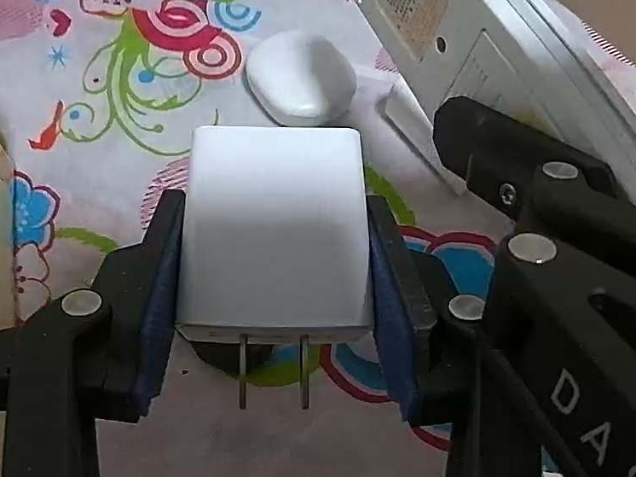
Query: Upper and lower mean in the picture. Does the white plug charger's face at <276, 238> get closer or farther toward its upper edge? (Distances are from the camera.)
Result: Farther.
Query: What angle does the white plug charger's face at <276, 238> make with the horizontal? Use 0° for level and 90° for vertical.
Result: 8 degrees.
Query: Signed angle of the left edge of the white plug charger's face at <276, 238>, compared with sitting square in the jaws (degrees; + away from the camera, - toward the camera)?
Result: -3
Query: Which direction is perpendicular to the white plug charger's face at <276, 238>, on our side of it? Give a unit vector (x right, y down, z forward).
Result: x=0.15, y=-0.30, z=-0.94
